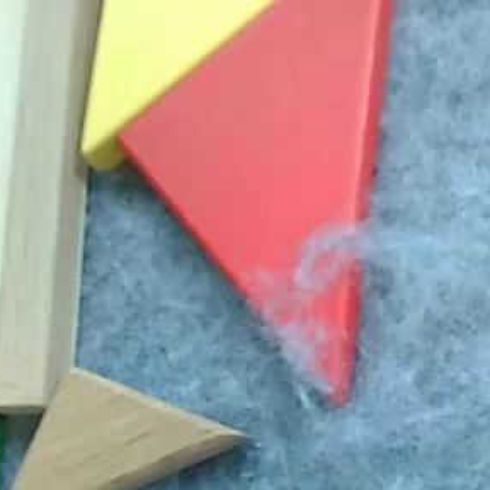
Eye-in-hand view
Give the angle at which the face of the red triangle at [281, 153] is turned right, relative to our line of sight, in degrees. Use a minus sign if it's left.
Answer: -19
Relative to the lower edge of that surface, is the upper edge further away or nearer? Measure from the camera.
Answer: further away
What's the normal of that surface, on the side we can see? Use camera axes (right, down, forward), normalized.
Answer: [-0.34, -0.35, -0.87]
